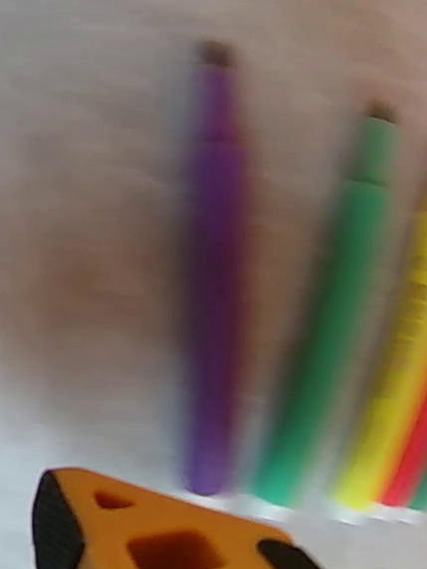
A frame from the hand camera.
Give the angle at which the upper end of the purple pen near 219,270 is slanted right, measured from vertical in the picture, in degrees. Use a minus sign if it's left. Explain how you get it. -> Ends: upper 210,43; lower 198,494
Result: 2
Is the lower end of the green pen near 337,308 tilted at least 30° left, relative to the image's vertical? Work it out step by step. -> Ends: lower 264,501; upper 379,105
Result: No
